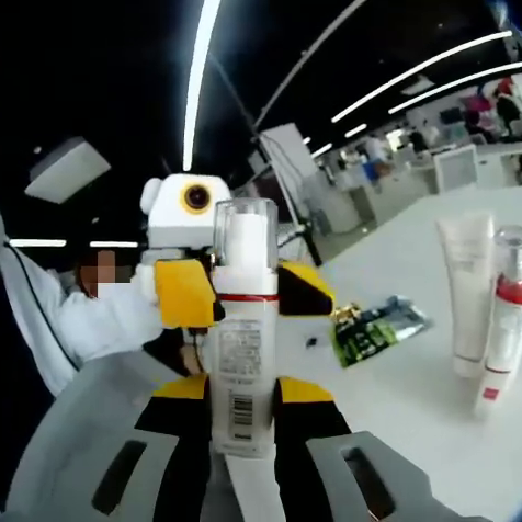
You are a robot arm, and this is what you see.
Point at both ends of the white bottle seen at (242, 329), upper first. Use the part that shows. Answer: (244, 198) and (240, 457)
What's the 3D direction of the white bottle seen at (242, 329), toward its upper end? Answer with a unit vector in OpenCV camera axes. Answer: [0.01, -0.99, 0.11]
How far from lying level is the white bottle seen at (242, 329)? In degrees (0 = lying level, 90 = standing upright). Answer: 58 deg
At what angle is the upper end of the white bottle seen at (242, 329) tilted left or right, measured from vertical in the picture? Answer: right by 1 deg
